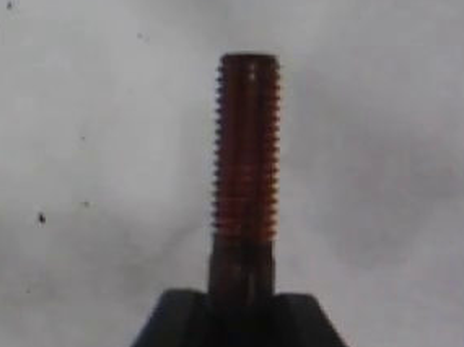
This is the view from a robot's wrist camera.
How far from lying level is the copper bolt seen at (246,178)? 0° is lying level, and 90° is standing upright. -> 16°
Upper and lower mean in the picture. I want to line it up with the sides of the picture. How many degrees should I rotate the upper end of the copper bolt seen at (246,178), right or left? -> Turn it 3° left
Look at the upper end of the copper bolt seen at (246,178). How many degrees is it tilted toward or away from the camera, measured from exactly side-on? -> 3° away from the camera
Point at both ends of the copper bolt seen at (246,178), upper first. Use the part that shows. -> (252,54) and (241,305)
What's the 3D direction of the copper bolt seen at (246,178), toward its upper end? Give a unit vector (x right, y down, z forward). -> (0.05, -1.00, 0.06)
